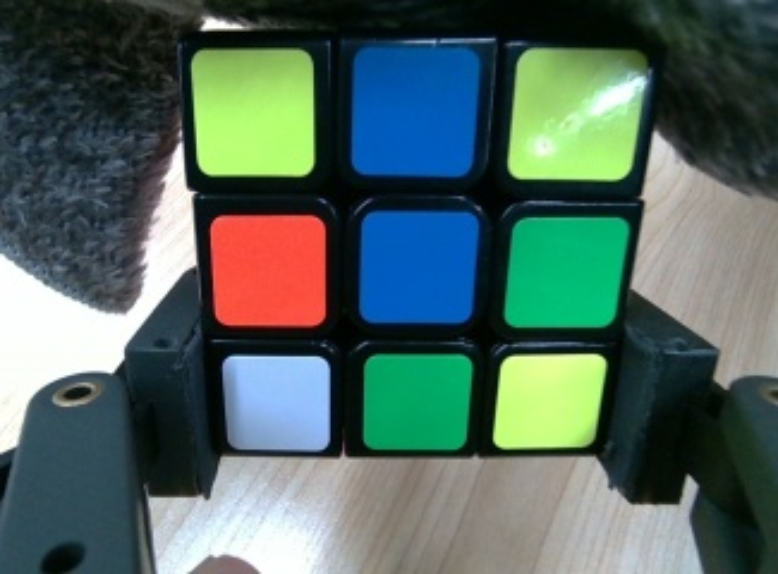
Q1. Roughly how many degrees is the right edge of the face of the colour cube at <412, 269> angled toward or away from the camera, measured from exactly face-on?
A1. 6° away

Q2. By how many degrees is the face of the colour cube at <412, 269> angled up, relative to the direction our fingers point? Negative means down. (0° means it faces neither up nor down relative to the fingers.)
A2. 0

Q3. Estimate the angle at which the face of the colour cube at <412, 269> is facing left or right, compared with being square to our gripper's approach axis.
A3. 2° left

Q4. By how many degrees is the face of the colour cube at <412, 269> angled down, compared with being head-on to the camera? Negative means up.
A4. 17

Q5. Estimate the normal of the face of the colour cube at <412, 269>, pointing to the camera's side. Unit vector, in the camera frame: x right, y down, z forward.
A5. [0.06, 0.33, -0.94]

